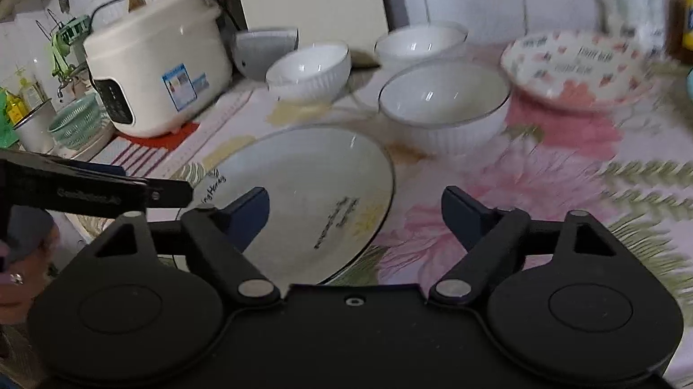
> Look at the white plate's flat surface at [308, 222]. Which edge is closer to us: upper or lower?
lower
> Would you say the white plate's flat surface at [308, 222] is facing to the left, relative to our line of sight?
yes
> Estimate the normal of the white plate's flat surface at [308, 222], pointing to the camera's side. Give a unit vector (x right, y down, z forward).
[-0.29, -0.69, -0.66]
